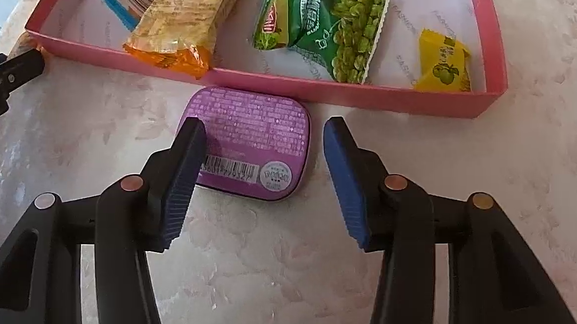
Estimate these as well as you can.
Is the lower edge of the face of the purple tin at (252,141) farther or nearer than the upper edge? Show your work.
Normal (right, down, forward): (-0.01, -0.22, -0.98)
Result: Nearer.
